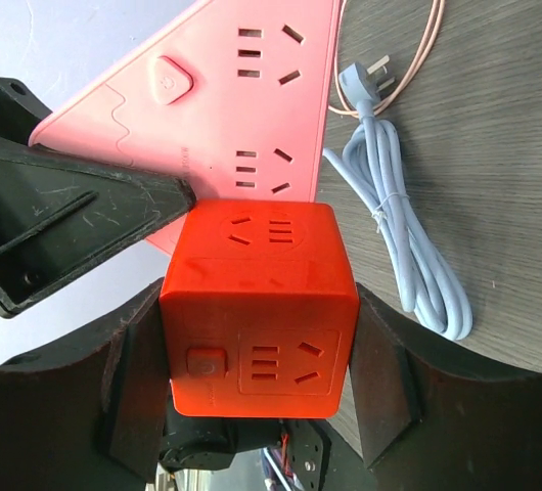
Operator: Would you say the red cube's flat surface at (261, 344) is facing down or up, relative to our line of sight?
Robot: down
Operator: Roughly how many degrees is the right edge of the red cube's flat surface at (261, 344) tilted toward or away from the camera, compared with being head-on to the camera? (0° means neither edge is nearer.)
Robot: 0°
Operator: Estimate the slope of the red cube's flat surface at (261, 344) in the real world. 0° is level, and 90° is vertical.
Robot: 71°
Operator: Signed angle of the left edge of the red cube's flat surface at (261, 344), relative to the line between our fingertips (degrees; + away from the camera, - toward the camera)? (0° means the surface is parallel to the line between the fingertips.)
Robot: -1
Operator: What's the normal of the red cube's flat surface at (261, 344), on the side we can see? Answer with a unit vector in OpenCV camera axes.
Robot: (0.02, 0.46, -0.89)
